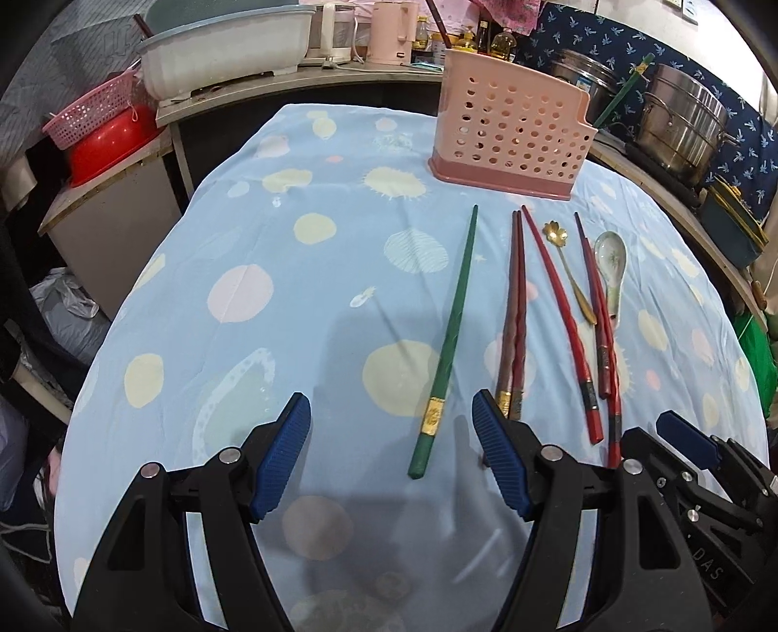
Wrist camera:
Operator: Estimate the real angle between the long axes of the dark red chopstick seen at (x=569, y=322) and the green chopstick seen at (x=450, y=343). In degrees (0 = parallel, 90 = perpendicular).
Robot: 12°
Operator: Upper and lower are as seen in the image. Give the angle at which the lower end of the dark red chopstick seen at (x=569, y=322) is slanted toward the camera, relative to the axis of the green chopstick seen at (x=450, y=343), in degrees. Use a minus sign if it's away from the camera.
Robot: -9
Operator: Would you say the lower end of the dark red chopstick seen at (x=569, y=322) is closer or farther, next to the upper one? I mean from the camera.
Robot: closer
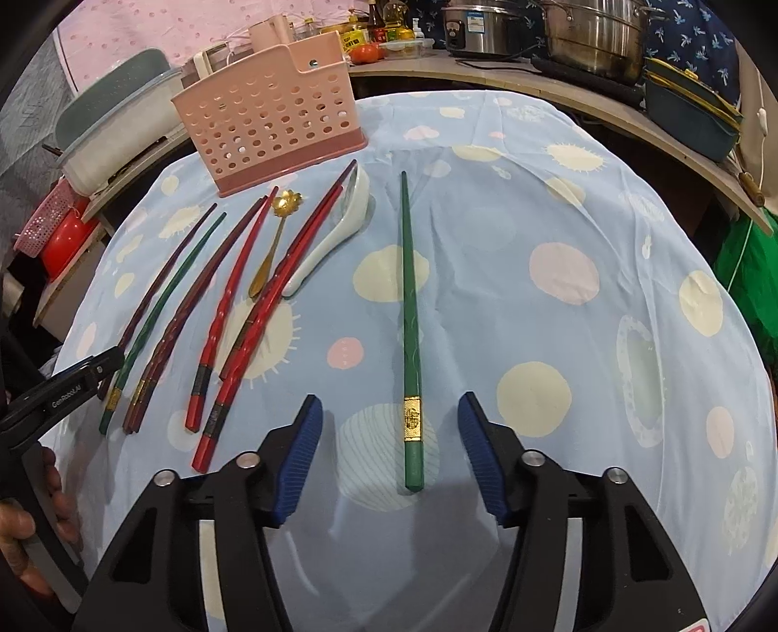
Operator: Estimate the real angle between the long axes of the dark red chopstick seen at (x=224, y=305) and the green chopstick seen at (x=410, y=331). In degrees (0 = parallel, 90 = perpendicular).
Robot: 2°
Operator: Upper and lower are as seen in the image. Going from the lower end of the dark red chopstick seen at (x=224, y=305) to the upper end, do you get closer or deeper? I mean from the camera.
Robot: deeper
